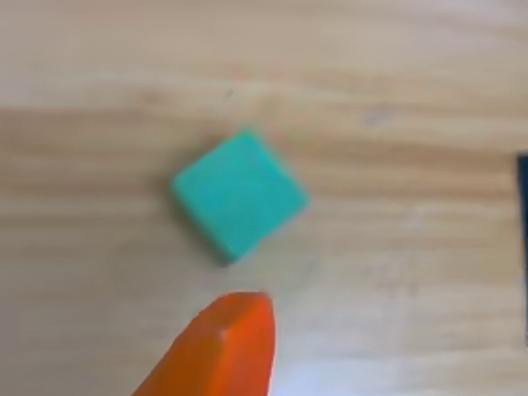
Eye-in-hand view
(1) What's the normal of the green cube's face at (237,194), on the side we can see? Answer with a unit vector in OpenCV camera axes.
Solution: (0.16, -0.21, -0.96)
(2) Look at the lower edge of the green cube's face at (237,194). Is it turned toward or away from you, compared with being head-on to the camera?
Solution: Toward.
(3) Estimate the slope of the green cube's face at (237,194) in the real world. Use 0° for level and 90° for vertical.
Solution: 2 degrees.
